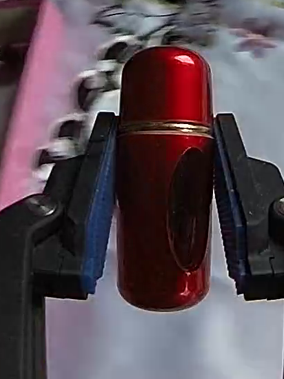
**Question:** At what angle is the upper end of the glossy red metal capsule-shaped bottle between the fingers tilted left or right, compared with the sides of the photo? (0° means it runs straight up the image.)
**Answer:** 1° right.

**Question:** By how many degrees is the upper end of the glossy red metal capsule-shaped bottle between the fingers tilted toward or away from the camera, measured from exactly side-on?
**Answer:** 0°.

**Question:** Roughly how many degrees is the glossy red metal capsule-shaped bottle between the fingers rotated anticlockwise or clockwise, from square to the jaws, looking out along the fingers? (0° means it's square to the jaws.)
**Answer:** 1° clockwise.

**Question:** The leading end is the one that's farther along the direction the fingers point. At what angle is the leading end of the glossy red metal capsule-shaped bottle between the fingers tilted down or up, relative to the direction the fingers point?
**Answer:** 53° up.

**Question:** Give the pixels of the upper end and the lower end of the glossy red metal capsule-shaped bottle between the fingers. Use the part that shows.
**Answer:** (169, 46) and (163, 310)

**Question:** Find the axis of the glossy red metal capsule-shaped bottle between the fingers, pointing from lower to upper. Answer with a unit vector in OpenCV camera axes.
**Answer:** (0.03, -1.00, -0.02)

